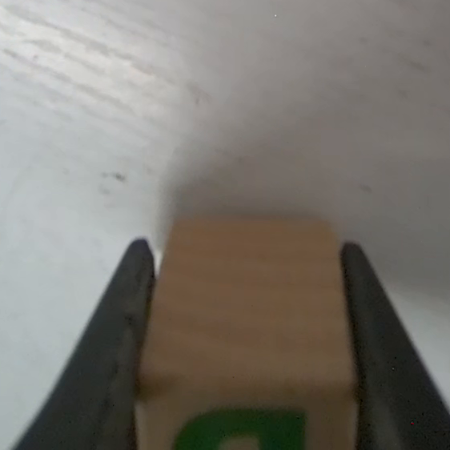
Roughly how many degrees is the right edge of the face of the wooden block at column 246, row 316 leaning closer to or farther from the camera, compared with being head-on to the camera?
0 deg
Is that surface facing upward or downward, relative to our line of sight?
up
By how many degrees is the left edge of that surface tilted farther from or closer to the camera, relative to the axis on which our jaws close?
0 deg
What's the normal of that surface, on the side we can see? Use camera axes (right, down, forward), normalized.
(-0.01, -0.82, -0.57)
